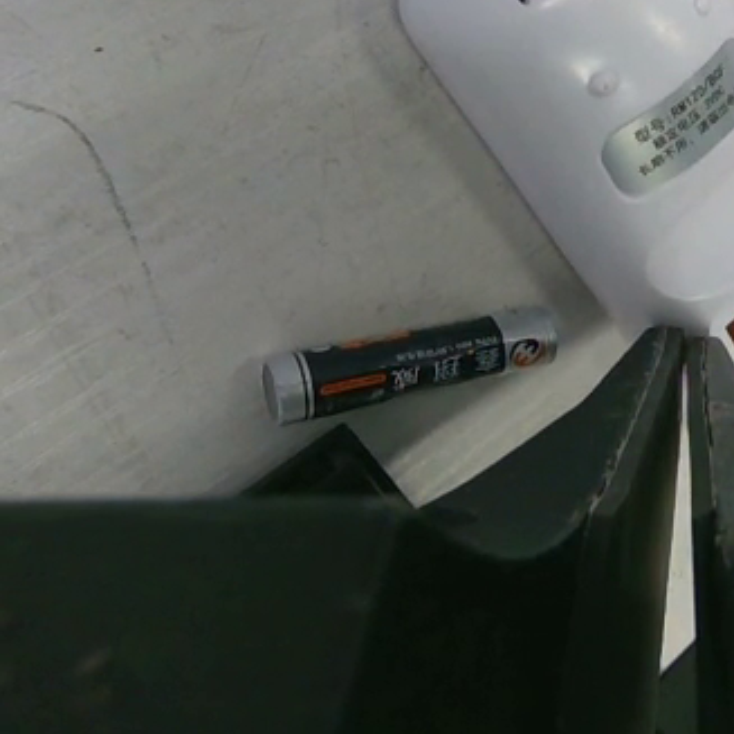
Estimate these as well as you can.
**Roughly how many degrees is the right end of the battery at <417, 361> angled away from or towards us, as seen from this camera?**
away by 20°

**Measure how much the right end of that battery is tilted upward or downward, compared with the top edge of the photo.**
up by 12°

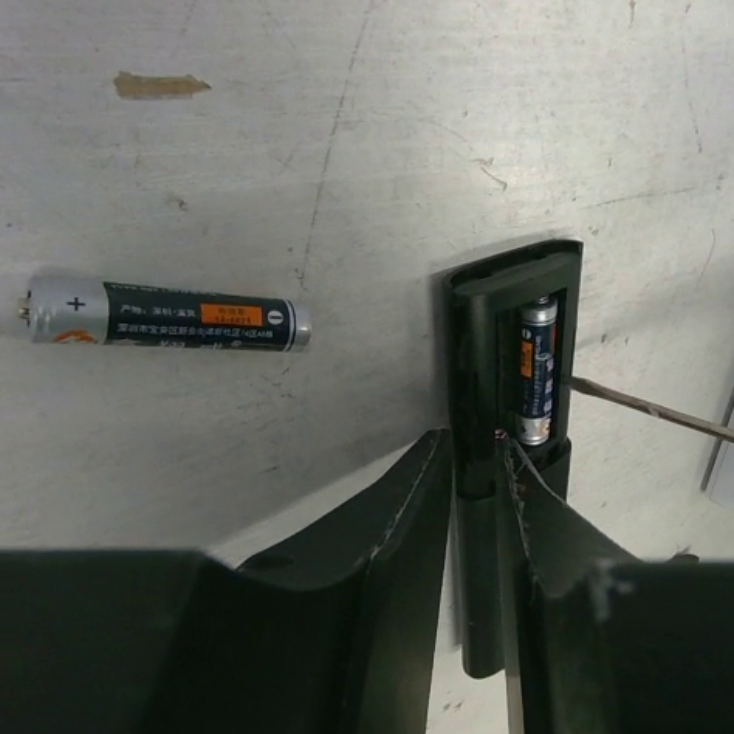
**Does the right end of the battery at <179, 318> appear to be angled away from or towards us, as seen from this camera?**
away

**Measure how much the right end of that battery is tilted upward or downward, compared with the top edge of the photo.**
down by 4°

